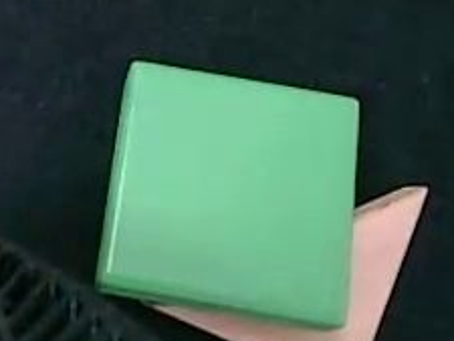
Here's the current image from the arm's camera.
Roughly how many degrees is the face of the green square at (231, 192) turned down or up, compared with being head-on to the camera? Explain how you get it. Normal (right, down, forward): [0.26, -0.25, -0.93]
Result: Up by 13 deg.
